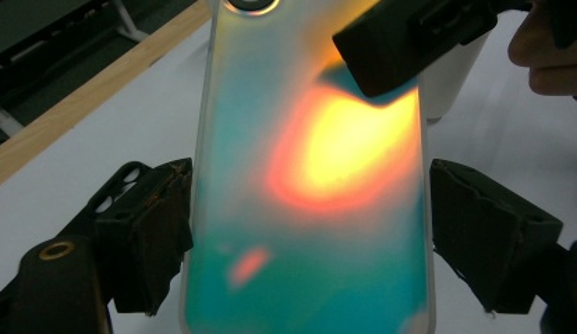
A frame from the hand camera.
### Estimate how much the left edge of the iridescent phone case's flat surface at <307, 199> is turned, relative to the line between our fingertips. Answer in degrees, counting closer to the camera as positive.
0

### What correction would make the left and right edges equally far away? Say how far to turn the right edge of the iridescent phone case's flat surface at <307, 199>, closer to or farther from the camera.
Turn it 4 degrees closer to the camera.

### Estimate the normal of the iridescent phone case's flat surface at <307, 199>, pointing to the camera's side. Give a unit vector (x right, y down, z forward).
x=0.02, y=-0.21, z=-0.98

